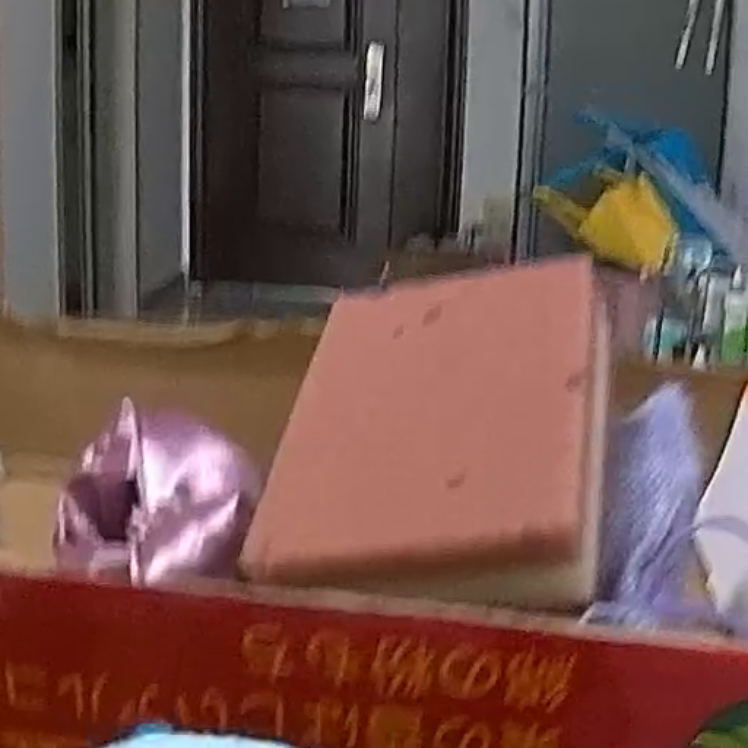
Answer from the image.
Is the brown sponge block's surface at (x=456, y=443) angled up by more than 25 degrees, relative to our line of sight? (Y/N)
Y
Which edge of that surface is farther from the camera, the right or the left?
the left edge
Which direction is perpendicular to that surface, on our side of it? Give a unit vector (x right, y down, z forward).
(-0.34, -0.75, -0.56)
